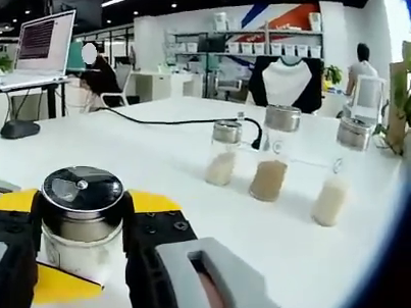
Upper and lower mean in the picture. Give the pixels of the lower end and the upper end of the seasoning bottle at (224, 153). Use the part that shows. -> (217, 185) and (229, 120)
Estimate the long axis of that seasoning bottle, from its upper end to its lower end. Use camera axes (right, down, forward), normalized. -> (-0.15, 0.93, 0.32)
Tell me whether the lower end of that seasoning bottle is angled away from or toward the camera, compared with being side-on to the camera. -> away
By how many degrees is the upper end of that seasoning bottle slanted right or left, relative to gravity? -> 1° left
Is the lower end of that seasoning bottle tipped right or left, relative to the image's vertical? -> left
